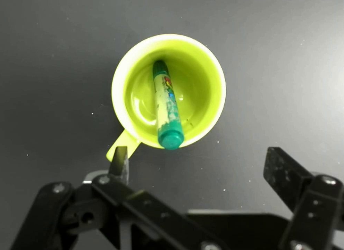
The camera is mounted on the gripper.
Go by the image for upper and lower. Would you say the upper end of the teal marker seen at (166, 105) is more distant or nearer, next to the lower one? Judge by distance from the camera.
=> more distant
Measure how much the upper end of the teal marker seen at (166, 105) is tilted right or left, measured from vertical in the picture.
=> 9 deg left
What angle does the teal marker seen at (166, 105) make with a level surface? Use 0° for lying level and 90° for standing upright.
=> 54 deg
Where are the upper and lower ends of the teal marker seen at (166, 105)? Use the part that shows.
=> (158, 60) and (173, 149)
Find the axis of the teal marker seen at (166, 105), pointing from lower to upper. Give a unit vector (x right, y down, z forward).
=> [-0.11, -0.64, 0.76]
